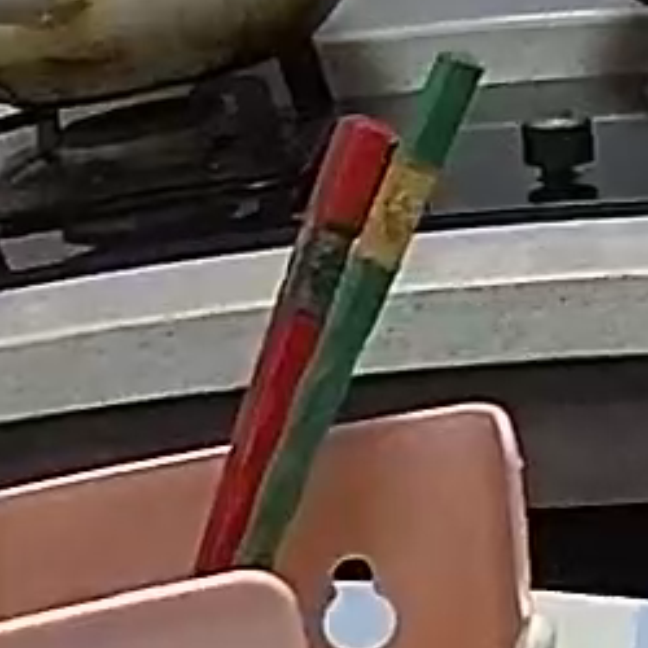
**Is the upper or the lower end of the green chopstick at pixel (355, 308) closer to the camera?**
The upper end

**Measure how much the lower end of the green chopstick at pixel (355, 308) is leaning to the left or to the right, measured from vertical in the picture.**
22 degrees to the left

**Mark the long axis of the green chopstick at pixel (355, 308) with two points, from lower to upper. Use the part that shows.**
(253, 567) and (465, 55)

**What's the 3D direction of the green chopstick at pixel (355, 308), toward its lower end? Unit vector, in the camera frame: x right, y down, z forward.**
(-0.35, 0.92, 0.19)

